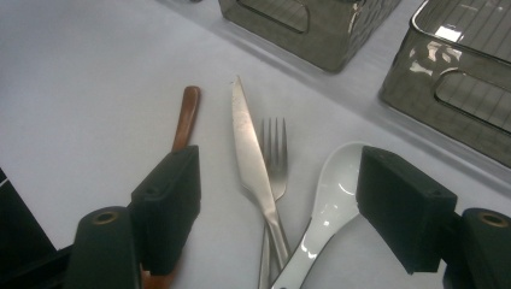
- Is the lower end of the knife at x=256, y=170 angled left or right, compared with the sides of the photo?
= Right
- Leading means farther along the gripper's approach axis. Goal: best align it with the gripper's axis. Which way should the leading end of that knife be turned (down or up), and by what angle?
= Turn it 49° down
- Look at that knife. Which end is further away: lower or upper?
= Upper
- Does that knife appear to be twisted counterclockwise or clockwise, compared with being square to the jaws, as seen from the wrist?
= Counterclockwise
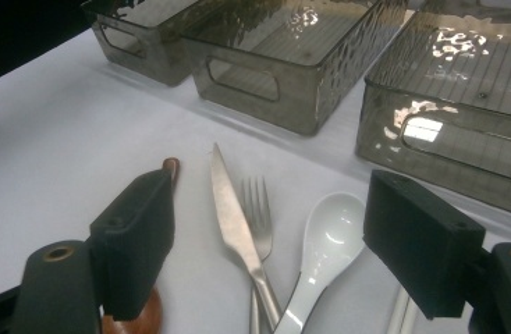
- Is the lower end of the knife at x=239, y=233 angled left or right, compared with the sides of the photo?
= Right
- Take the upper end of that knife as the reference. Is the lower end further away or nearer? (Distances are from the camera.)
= Nearer
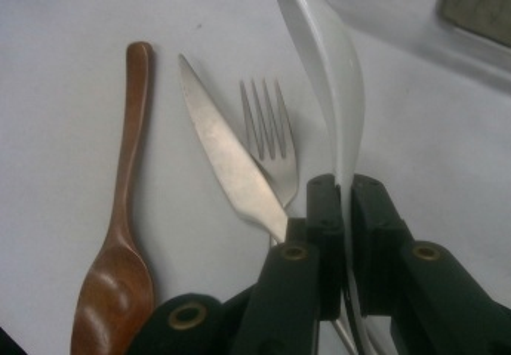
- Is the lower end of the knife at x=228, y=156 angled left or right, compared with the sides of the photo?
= Right
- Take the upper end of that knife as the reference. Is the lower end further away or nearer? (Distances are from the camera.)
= Nearer
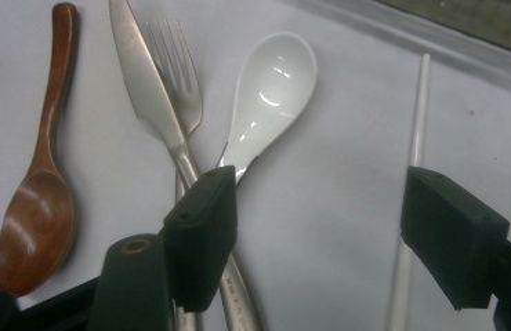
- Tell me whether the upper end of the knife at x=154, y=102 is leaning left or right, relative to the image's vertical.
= Left
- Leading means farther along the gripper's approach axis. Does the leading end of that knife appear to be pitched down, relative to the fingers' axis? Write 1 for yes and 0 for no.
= 0
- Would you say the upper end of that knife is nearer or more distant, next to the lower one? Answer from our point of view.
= More distant
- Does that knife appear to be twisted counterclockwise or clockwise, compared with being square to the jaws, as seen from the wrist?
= Counterclockwise
